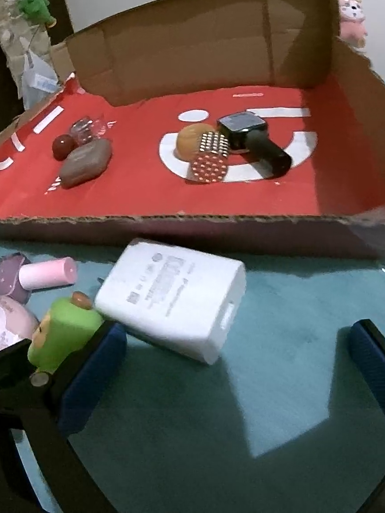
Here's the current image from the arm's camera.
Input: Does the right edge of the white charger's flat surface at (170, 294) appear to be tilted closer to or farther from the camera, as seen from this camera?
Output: Closer to the camera.
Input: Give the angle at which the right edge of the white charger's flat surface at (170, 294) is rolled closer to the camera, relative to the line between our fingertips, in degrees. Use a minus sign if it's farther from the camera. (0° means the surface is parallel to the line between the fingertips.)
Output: 7
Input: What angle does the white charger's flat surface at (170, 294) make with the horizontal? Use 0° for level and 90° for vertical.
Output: 1 degree.
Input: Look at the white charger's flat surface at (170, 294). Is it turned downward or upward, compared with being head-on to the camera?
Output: Upward.
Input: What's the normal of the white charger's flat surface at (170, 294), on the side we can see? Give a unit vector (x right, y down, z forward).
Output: x=-0.25, y=-0.58, z=-0.78
